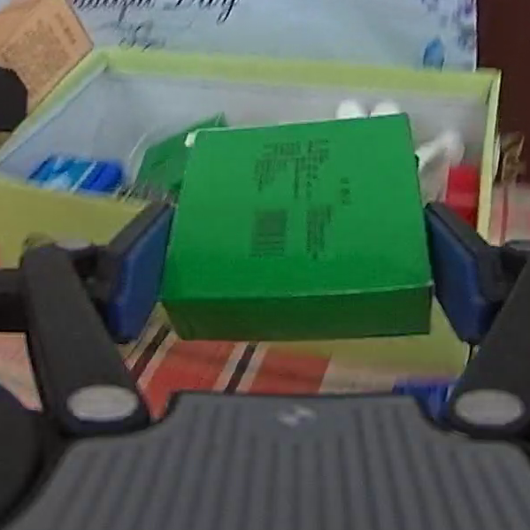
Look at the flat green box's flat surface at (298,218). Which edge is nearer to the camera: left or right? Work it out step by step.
Normal (right, down, forward): (-0.16, -0.58, -0.80)
Result: Right.
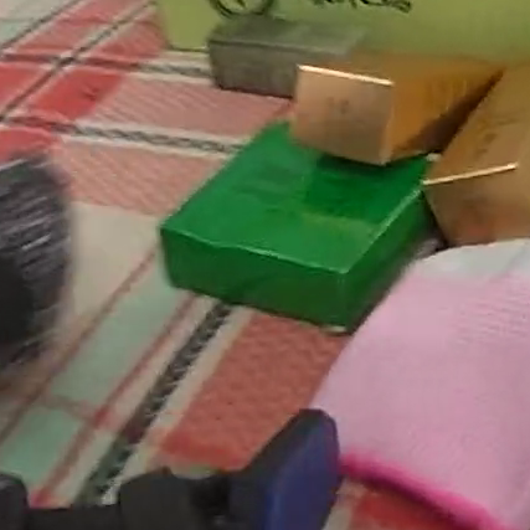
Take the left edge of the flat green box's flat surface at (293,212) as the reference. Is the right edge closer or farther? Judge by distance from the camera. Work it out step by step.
Normal (right, down, forward): (-0.16, -0.78, -0.61)
Result: Closer.
